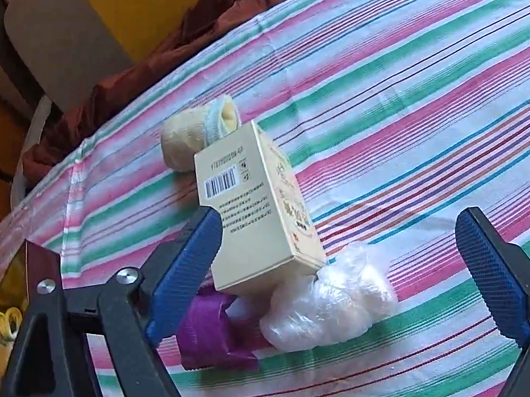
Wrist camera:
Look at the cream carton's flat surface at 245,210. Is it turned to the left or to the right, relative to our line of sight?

to the left

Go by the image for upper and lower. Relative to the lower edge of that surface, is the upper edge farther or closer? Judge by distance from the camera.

farther

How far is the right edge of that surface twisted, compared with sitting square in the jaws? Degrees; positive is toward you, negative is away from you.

20

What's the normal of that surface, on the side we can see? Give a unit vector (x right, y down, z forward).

x=-0.51, y=-0.36, z=-0.78

